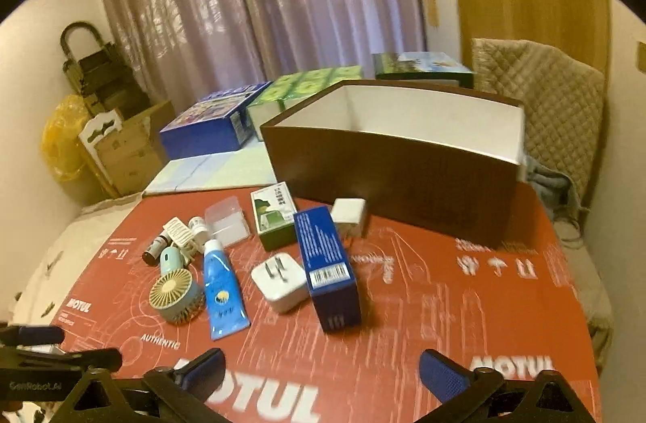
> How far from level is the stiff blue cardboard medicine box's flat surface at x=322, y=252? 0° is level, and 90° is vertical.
1 deg
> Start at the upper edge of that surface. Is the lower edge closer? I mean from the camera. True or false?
true
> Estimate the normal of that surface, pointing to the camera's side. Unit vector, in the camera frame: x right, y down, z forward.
[-0.20, -0.79, -0.59]
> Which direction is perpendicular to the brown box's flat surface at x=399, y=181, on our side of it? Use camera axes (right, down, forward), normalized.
[-0.54, 0.60, -0.59]
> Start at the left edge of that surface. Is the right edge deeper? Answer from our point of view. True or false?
false
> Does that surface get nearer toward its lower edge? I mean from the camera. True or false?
false
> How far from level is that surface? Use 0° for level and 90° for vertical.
89 deg
